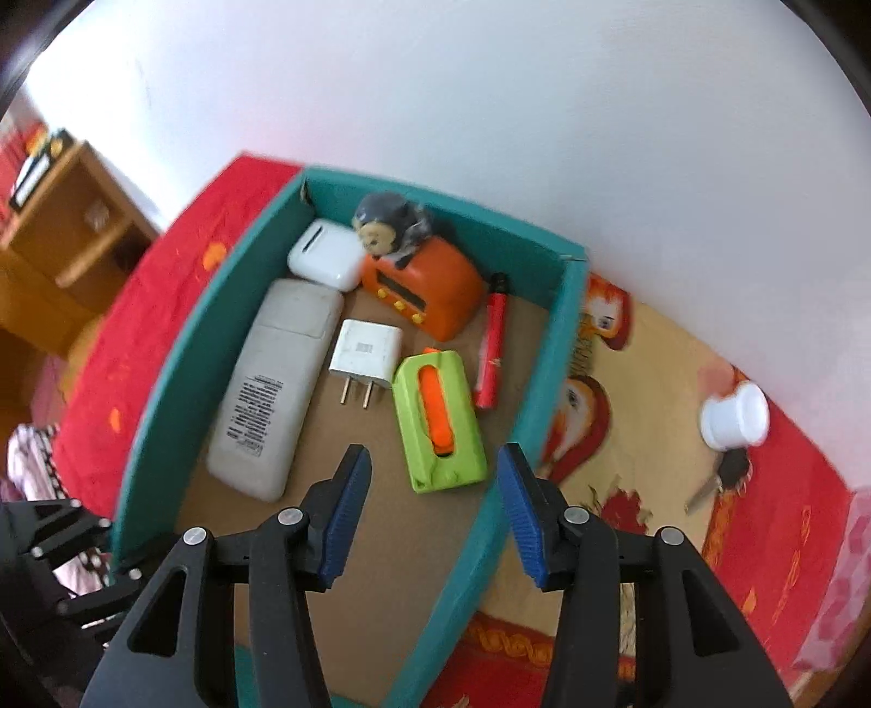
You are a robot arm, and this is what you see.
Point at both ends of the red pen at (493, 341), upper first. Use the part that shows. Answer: (501, 273) and (483, 409)
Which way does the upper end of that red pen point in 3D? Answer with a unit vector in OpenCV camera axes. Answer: x=0.18, y=-0.93, z=0.33
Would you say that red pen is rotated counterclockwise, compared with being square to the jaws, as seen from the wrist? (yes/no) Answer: no
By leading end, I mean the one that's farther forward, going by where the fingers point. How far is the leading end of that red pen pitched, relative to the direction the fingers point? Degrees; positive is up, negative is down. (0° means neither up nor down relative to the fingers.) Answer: 58
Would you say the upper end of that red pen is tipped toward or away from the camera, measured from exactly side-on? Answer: away
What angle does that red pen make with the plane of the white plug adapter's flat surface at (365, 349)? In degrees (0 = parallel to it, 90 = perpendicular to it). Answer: 1 deg
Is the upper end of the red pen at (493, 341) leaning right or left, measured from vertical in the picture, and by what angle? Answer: right by 7 deg
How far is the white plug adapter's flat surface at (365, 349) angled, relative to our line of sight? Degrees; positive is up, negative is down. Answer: 22
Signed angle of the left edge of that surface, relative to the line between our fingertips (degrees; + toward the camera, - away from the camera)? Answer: 1
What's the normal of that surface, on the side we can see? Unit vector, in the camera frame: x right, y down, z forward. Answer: x=0.01, y=-0.36, z=-0.93
